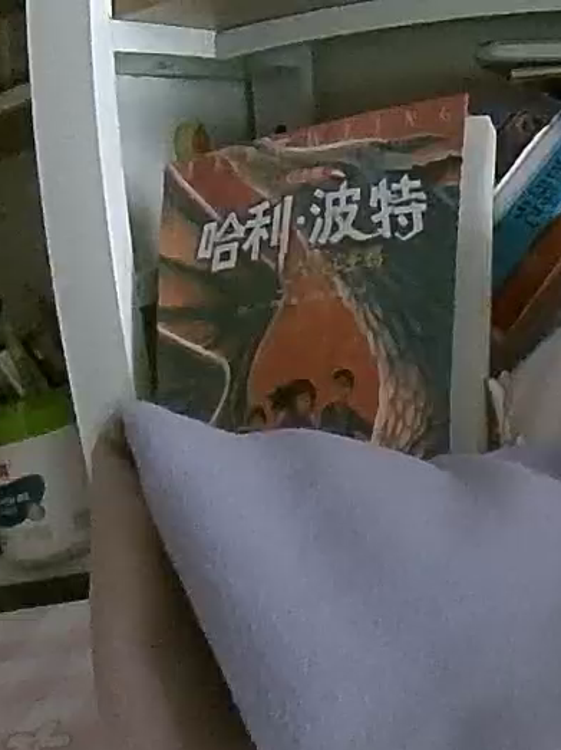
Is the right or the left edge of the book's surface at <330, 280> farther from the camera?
Left
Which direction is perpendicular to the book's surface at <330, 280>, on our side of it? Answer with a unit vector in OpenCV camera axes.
x=-0.58, y=-0.05, z=-0.81
